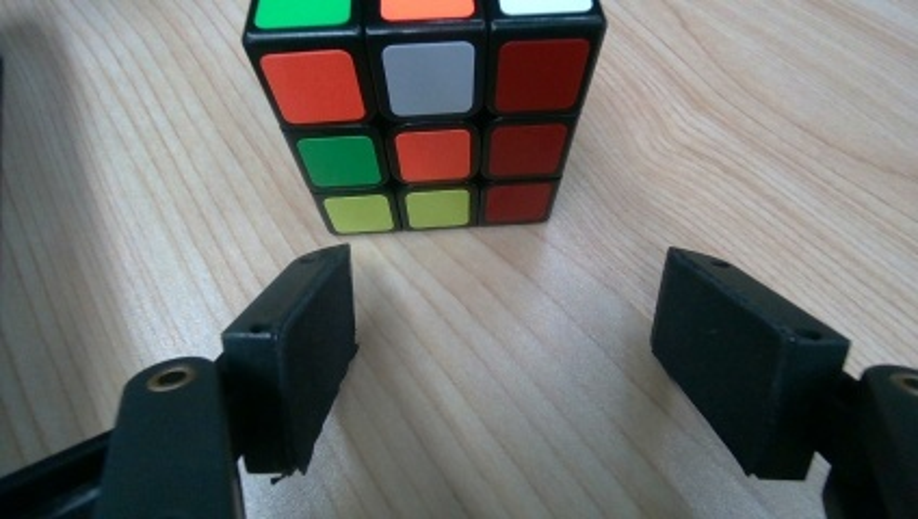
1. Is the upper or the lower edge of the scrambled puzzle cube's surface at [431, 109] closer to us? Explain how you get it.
Normal (right, down, forward): (0.08, 0.87, -0.49)
Result: the upper edge
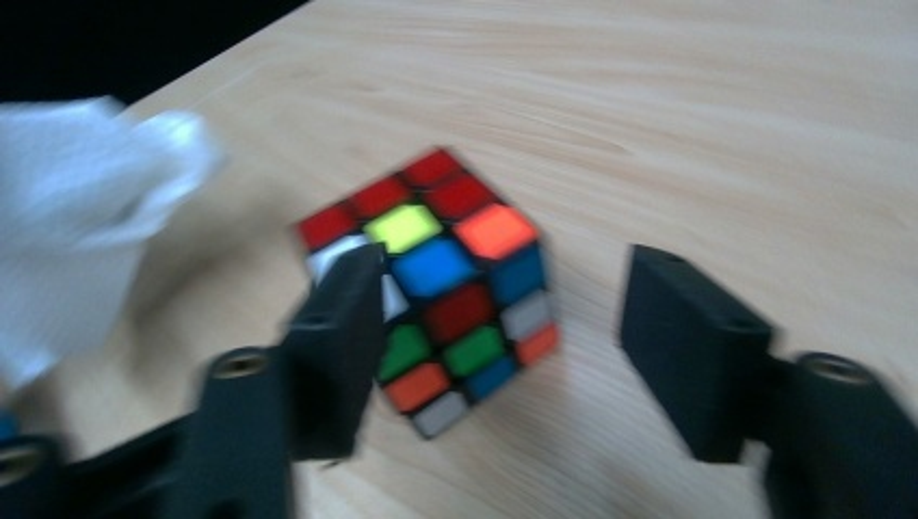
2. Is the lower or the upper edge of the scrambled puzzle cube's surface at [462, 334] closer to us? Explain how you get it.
Normal (right, down, forward): (0.46, 0.56, -0.69)
Result: the upper edge
